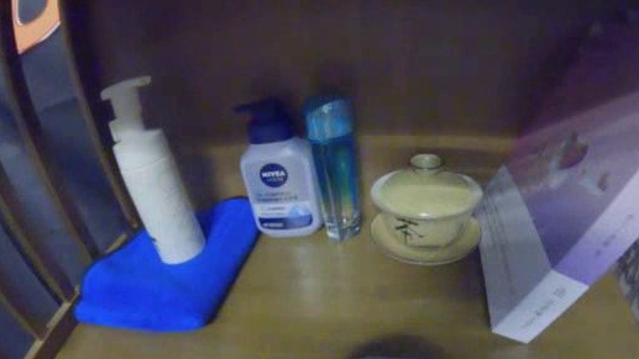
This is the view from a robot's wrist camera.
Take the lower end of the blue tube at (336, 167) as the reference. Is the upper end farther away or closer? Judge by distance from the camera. closer
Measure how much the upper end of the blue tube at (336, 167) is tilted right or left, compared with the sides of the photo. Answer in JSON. {"direction": "left", "degrees": 7}
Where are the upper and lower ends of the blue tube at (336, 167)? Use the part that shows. (328, 96) and (345, 239)
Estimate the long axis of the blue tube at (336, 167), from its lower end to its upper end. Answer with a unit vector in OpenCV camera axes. x=-0.12, y=-0.91, z=-0.41
